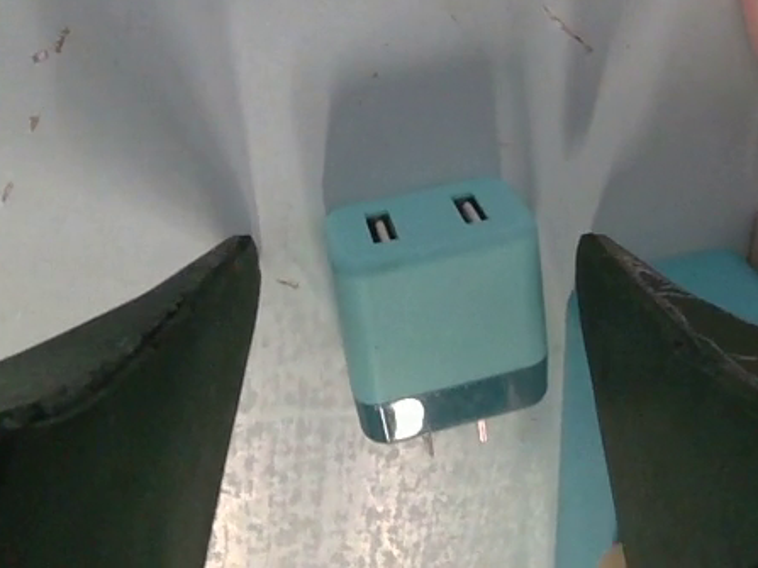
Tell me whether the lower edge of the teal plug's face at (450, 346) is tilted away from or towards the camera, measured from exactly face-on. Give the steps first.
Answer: Normal (right, down, forward): (0.16, 0.48, -0.86)
Result: Away.
